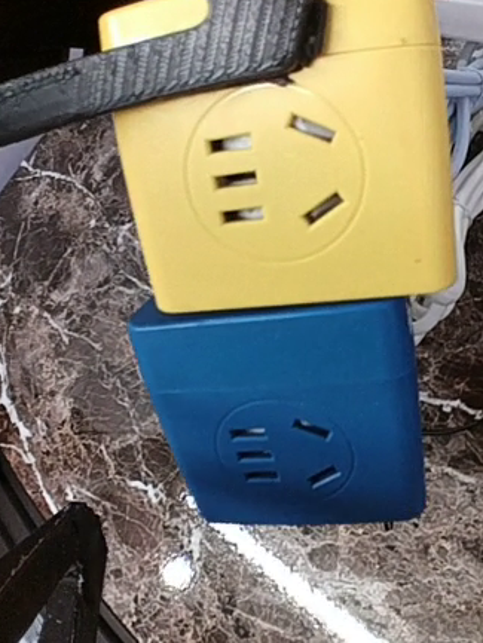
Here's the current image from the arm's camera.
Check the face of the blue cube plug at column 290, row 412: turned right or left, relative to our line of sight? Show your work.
Normal (right, down, forward): (-0.25, 0.44, -0.86)
Result: left
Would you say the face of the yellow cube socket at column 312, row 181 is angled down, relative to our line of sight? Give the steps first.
Normal (right, down, forward): (-0.25, 0.46, -0.85)
Result: yes
